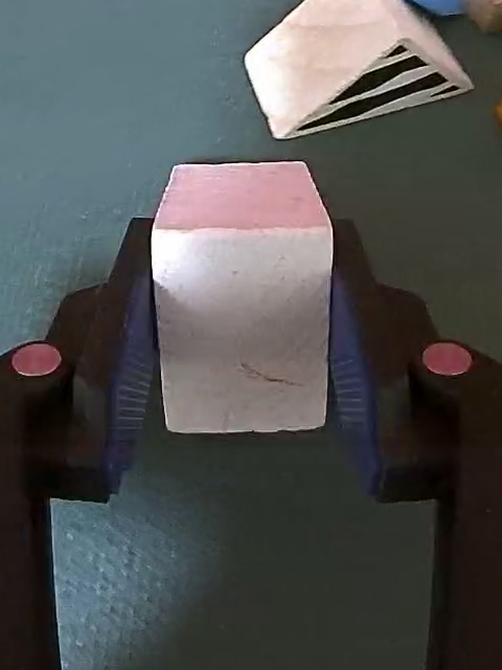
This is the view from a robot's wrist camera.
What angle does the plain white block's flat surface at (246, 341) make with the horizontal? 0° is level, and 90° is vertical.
53°
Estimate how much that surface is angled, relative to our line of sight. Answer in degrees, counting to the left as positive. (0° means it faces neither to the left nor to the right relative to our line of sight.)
-2
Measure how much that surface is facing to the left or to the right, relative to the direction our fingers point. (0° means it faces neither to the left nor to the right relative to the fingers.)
To the right by 1°
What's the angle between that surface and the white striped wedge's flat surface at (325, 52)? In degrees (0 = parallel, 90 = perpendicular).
51°
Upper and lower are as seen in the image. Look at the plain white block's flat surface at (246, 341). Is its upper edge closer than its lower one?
Yes
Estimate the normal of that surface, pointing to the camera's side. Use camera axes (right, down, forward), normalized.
x=0.04, y=0.58, z=-0.82
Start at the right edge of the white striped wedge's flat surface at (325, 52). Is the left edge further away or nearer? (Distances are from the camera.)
Further away
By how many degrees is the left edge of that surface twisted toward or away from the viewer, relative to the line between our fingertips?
Away from the viewer by 39°
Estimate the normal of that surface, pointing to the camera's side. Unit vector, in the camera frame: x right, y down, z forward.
x=-0.62, y=0.03, z=-0.79
